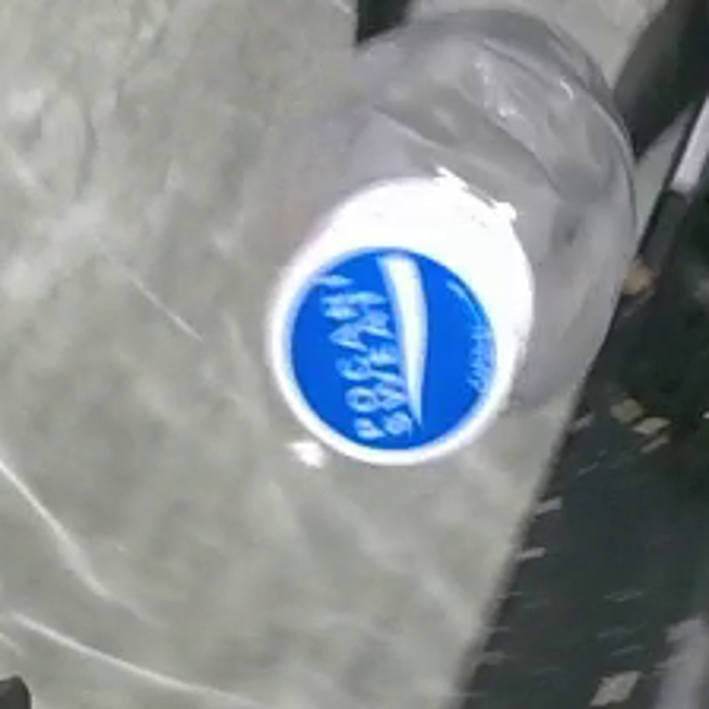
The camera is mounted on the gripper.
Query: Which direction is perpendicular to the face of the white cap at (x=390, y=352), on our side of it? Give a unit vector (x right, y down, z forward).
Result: [-0.18, 0.29, -0.94]
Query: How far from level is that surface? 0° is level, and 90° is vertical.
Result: 58°
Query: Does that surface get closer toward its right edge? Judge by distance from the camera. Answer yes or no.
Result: Yes
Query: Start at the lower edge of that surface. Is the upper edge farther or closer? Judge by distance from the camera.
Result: Closer
